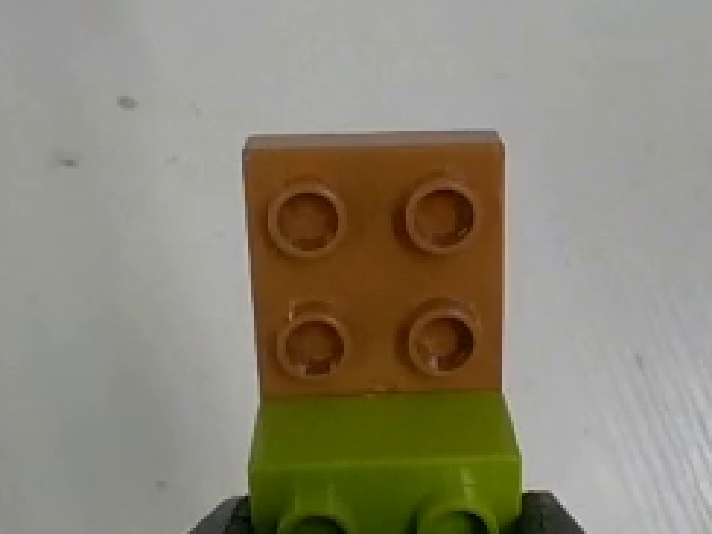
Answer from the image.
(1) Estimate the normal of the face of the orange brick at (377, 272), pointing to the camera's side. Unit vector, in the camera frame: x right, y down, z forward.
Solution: x=-0.01, y=0.21, z=-0.98
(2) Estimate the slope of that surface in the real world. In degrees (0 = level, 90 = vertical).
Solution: 24 deg
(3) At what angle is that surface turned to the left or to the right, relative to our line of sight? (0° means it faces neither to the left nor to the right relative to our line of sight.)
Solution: 0 deg
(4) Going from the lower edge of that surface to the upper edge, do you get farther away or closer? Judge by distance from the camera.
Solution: Closer
